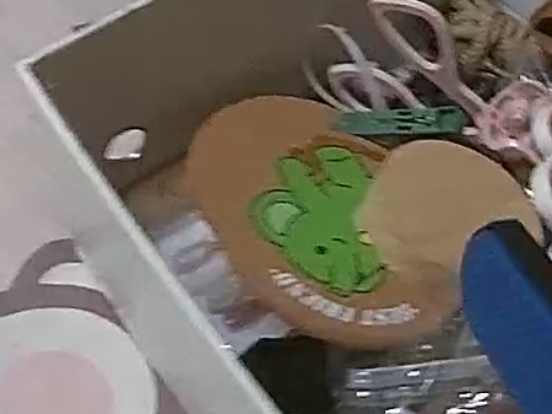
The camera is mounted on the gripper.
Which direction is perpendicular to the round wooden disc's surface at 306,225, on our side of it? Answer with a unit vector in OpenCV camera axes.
x=0.29, y=-0.67, z=-0.68
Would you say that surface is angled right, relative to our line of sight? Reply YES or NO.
YES
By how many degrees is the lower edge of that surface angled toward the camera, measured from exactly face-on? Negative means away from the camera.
43
